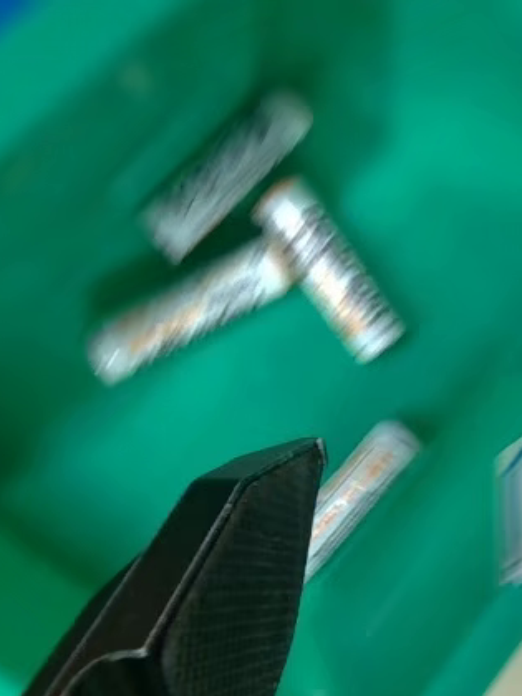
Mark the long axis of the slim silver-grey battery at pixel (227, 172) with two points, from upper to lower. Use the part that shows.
(298, 100) and (155, 246)
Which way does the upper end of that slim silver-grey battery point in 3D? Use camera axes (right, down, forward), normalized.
x=0.67, y=-0.75, z=-0.02
